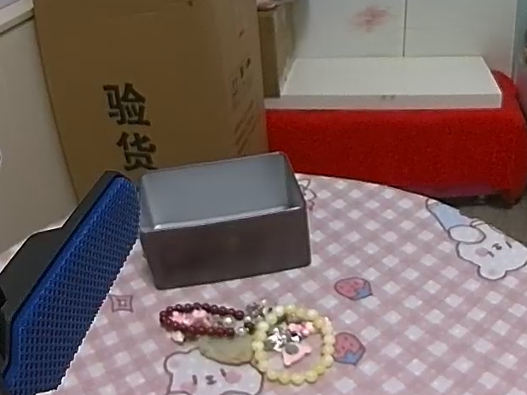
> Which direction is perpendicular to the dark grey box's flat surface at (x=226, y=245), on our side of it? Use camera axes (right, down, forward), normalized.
(0.17, 0.56, -0.81)
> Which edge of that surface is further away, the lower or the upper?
Lower
